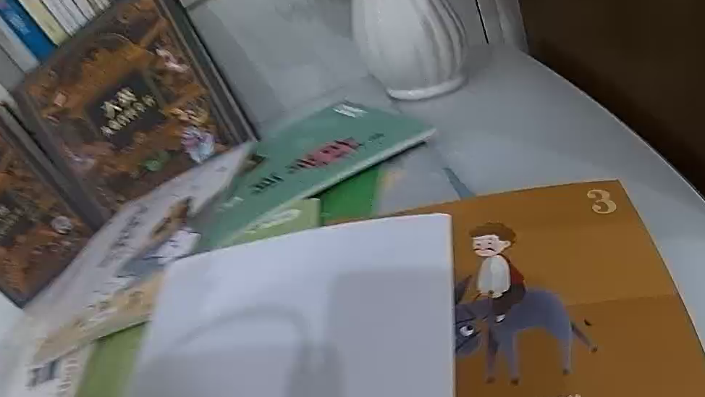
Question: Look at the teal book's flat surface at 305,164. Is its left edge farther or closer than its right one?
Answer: farther

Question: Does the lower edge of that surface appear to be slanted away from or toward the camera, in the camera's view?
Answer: toward the camera

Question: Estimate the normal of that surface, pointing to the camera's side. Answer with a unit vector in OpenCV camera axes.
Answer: x=-0.34, y=-0.83, z=-0.44

